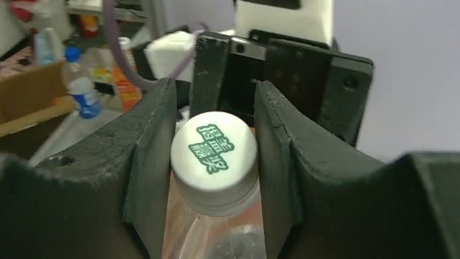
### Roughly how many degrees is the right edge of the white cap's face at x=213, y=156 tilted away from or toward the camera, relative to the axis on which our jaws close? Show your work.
Normal (right, down, forward): [-0.06, -0.47, -0.88]
Line between the fingertips: [1.00, 0.00, 0.02]
Result: toward the camera by 4°

